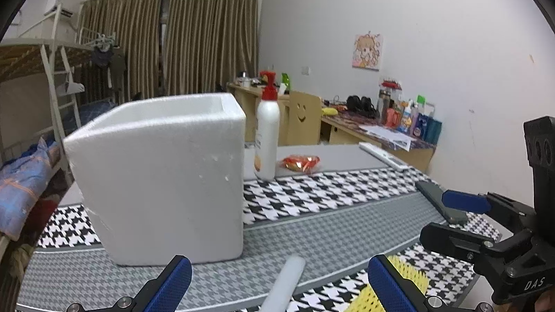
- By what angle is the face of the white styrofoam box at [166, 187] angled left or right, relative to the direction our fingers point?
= right by 17 degrees
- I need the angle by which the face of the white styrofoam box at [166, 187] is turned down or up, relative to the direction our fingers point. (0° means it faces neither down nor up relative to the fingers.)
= down by 19 degrees
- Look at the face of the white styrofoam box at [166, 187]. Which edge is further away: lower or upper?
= lower
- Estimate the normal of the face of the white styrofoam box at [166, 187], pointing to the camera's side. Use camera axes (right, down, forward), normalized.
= (0.27, 0.39, -0.88)
